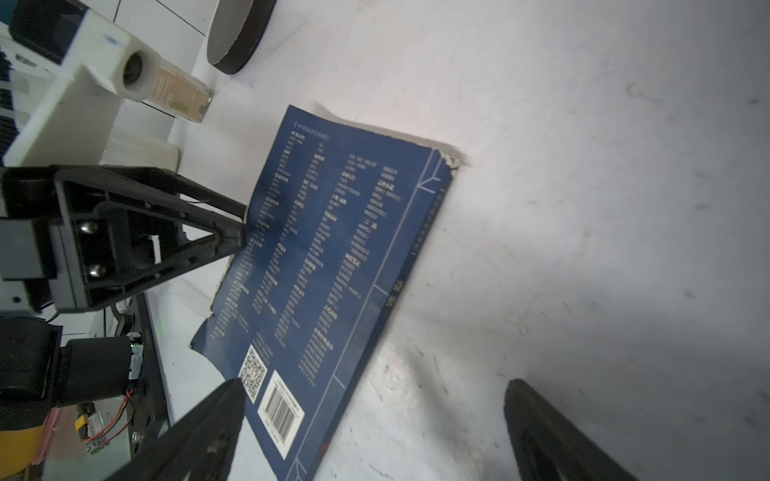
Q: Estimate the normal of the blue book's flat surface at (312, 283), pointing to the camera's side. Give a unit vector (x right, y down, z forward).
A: (-0.53, -0.16, -0.83)
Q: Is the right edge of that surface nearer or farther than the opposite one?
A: Nearer.
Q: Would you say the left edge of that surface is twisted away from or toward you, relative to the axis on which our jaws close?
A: Away.
